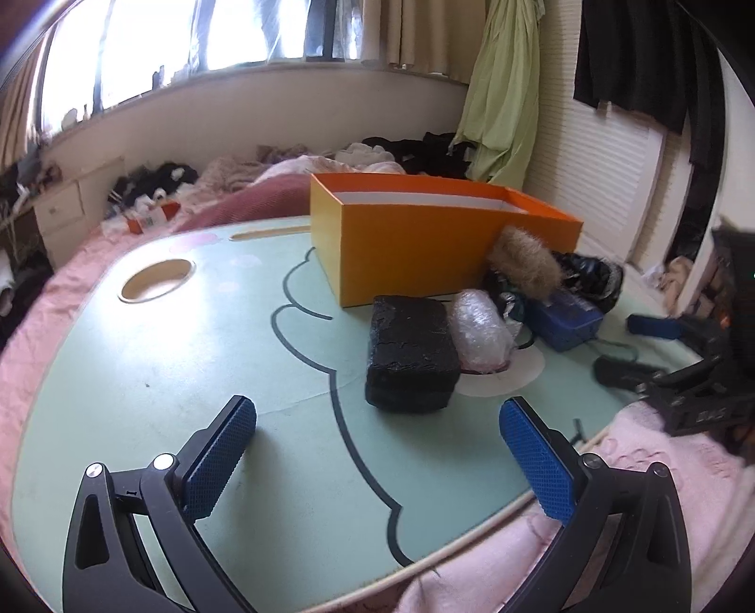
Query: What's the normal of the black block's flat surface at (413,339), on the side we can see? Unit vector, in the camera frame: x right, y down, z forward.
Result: (0.06, -0.83, -0.56)
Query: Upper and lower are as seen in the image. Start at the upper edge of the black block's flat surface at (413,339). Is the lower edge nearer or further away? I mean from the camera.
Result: nearer
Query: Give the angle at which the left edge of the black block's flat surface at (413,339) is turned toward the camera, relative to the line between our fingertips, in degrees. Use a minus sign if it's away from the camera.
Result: 3
